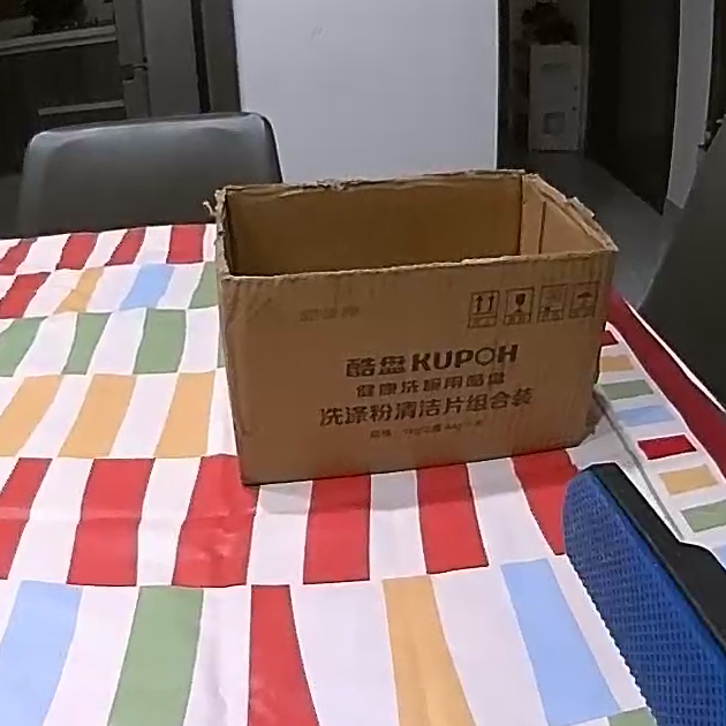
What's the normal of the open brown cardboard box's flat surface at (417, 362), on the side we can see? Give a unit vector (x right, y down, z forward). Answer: (0.15, 0.56, -0.81)
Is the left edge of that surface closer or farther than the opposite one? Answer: closer
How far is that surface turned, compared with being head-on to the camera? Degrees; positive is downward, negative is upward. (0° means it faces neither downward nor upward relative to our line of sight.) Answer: 35
